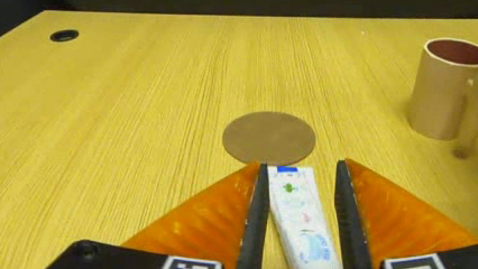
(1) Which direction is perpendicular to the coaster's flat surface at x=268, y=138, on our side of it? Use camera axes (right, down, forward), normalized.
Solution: [-0.05, -0.75, -0.65]
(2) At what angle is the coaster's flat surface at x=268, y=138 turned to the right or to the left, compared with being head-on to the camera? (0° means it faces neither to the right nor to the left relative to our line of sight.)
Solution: To the left by 1°
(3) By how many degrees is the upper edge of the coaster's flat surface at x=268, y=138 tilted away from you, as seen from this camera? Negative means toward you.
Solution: 48
